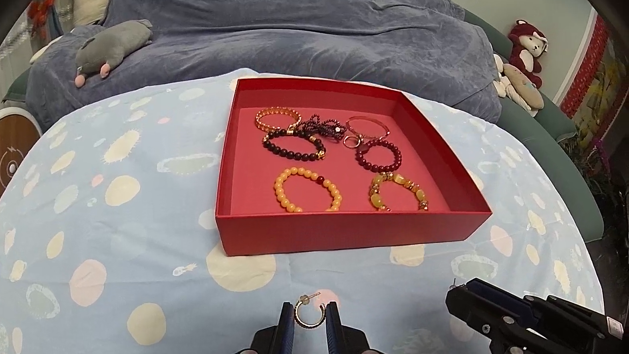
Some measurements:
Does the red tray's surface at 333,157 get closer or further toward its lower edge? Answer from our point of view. Closer.
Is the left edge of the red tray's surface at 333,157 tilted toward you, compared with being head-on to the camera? Yep.
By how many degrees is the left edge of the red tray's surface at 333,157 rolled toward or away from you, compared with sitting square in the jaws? 7 degrees toward.
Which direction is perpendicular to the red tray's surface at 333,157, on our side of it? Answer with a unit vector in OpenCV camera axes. x=0.15, y=-0.71, z=-0.68
